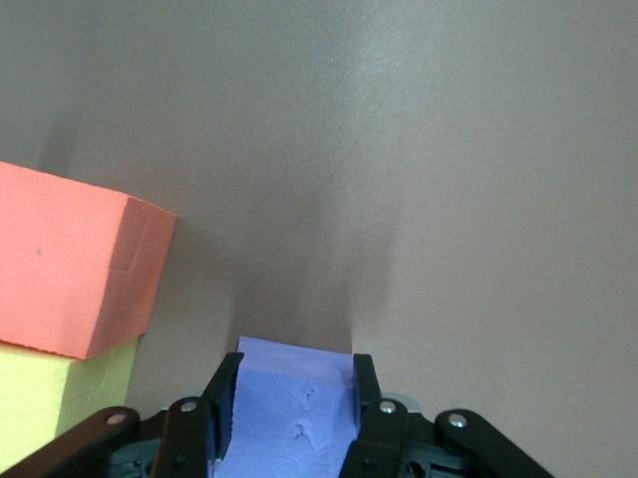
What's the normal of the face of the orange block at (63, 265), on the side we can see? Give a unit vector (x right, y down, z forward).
(0.14, -0.05, -0.99)
